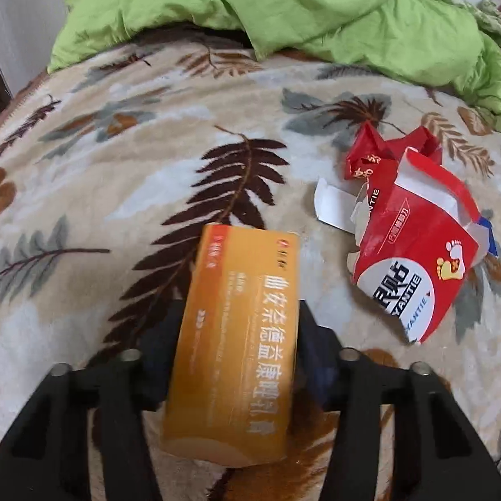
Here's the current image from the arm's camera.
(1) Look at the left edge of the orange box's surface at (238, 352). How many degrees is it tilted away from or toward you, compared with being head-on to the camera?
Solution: 4° toward
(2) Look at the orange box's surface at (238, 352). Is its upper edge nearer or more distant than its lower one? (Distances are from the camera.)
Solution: More distant
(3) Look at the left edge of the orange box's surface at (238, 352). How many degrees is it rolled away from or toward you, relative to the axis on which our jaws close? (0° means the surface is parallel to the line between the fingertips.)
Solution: 4° toward
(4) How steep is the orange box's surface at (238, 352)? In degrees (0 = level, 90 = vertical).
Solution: 7°
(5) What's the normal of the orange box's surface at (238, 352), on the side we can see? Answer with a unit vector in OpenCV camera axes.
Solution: x=0.11, y=-0.56, z=-0.82
